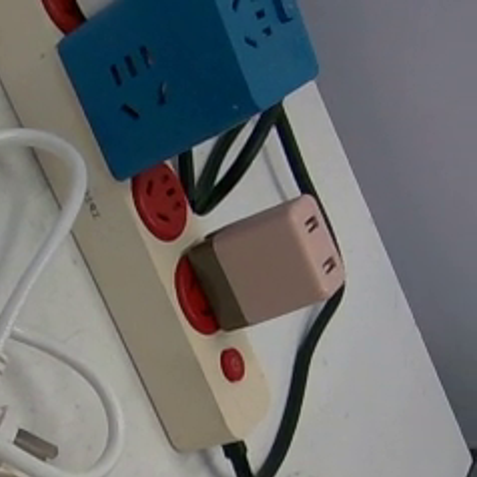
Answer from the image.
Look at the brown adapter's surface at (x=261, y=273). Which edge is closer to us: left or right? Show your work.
Normal (right, down, forward): x=-0.33, y=0.32, z=-0.89
Result: the right edge
